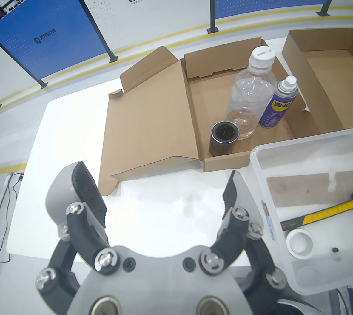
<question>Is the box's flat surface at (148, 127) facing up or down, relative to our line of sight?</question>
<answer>up</answer>
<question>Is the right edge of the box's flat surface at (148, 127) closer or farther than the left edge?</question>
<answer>closer</answer>
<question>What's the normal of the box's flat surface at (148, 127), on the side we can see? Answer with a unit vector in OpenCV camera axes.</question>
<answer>x=-0.39, y=-0.36, z=-0.85</answer>
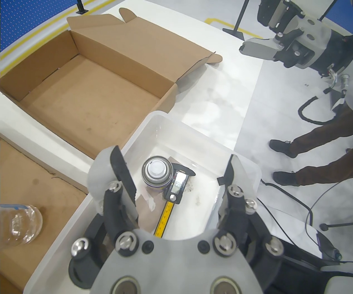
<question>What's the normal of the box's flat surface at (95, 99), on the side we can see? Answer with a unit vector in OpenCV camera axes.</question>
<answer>x=0.13, y=-0.36, z=-0.92</answer>
